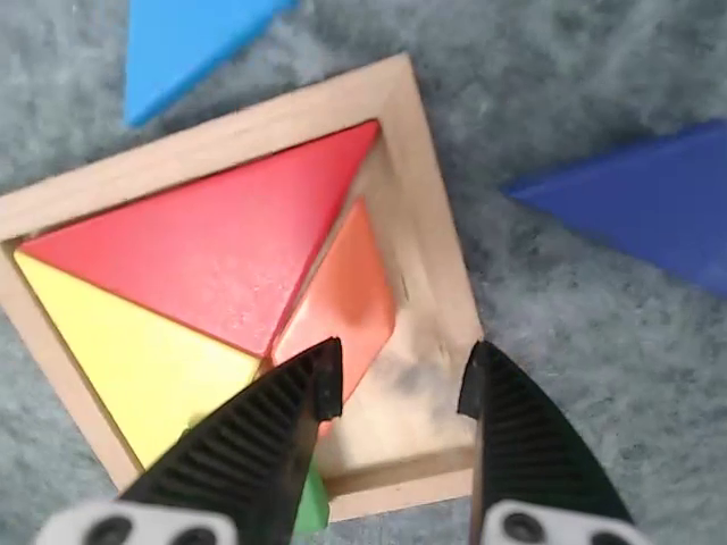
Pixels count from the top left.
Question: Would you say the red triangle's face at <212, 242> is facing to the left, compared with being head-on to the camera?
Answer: Yes.

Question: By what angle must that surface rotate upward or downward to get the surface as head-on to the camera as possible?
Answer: Turn it 20 deg up.

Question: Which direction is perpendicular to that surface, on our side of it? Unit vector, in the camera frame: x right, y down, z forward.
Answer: x=-0.08, y=0.37, z=-0.93

